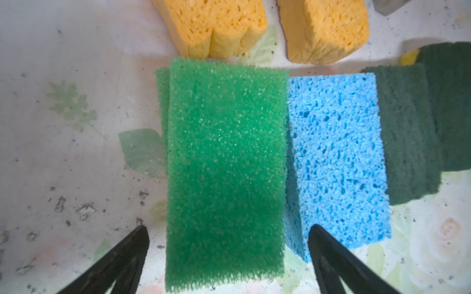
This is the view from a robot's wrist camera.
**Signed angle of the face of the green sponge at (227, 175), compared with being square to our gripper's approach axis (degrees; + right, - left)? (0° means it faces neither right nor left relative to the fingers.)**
11

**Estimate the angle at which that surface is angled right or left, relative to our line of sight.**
10° right

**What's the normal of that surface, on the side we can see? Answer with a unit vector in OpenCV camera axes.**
x=0.22, y=0.01, z=-0.98

